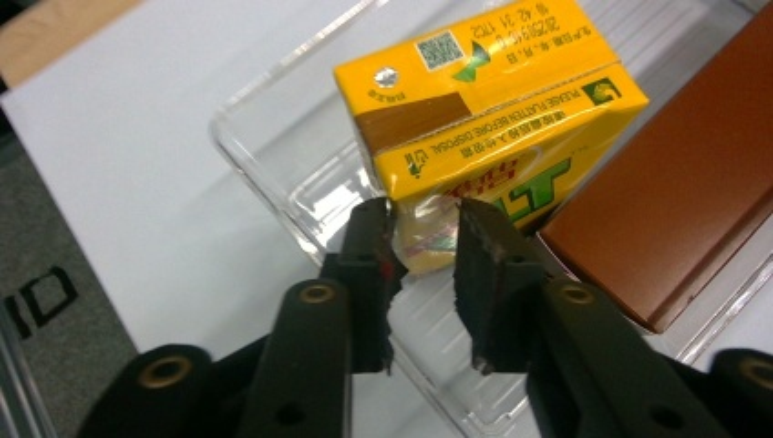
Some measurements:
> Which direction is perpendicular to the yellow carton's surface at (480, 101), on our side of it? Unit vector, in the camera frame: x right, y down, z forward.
[-0.07, -0.28, -0.96]
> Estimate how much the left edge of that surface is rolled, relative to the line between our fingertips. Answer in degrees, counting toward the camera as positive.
-4
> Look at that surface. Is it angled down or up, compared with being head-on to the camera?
Up
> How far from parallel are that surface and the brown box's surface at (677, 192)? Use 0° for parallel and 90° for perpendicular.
4°
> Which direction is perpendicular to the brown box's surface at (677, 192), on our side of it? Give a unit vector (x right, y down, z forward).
[-0.12, -0.32, -0.94]
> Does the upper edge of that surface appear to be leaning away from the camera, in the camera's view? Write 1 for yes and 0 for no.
1
